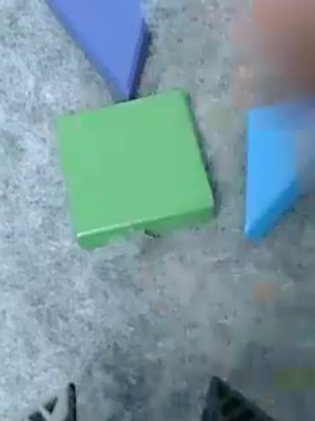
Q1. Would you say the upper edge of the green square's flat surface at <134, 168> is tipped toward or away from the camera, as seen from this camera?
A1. Away from the camera.

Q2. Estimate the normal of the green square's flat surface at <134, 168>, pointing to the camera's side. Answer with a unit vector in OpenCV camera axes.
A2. (-0.08, -0.40, -0.91)

